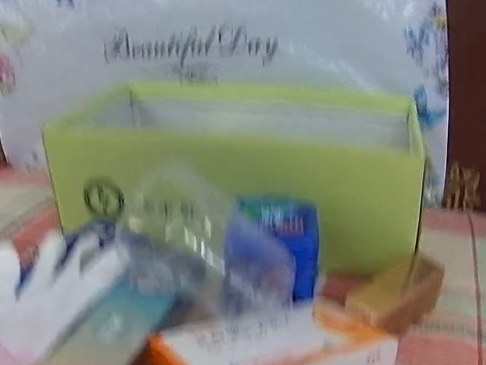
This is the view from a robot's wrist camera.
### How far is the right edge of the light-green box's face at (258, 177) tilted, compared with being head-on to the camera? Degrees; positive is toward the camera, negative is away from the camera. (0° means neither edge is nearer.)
15

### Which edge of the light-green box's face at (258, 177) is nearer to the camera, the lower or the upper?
Upper.

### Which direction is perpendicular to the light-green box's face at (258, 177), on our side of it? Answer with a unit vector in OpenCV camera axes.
(-0.26, 0.39, -0.89)

